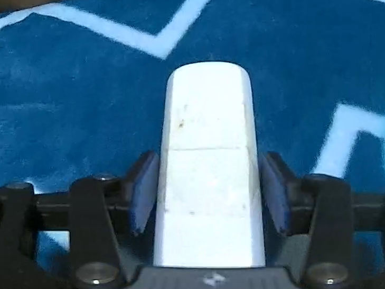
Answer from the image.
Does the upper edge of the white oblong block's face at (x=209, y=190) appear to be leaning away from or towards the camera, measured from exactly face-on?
away
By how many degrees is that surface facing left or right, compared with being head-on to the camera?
3° left
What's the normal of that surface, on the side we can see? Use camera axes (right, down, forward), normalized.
x=-0.08, y=-0.59, z=-0.80
